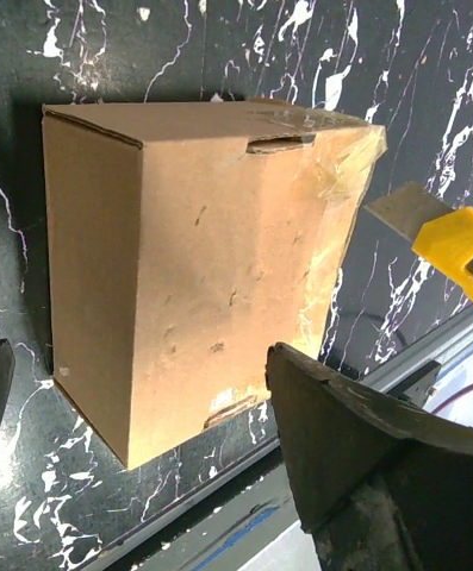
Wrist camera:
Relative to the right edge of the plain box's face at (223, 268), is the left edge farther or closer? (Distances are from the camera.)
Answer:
closer
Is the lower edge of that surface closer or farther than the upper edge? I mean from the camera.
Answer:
farther
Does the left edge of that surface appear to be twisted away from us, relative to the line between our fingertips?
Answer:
no
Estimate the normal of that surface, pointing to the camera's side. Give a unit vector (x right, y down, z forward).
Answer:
x=0.70, y=0.41, z=-0.59
